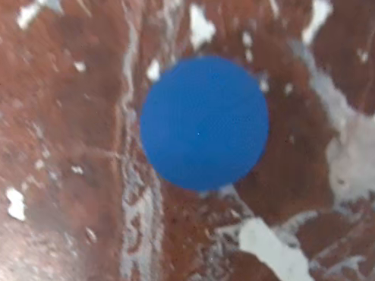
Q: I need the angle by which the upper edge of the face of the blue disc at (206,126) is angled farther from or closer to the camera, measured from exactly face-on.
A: closer by 3°
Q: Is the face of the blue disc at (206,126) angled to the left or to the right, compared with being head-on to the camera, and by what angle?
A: right by 5°
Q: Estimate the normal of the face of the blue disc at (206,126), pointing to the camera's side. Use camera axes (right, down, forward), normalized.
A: [0.06, 0.07, -1.00]
